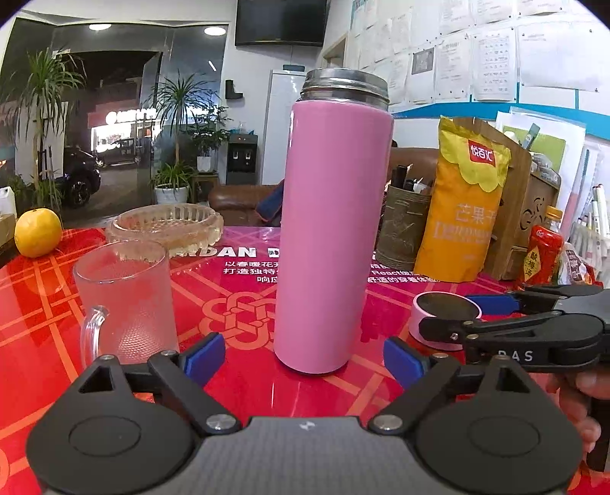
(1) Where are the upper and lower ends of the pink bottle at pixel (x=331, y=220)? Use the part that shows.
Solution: (x=350, y=69) and (x=308, y=373)
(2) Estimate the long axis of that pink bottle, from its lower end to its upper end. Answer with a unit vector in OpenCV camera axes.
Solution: x=0.11, y=-0.95, z=-0.29
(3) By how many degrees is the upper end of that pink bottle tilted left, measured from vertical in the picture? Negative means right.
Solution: -8
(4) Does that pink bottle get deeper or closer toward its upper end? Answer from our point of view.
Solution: closer
